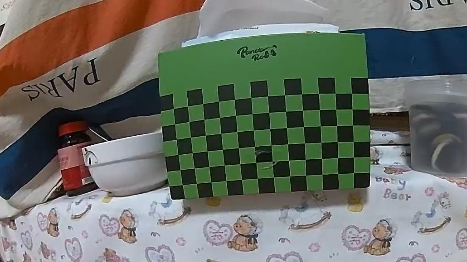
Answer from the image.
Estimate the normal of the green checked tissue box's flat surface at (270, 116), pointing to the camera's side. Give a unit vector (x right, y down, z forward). (-0.19, 0.04, -0.98)
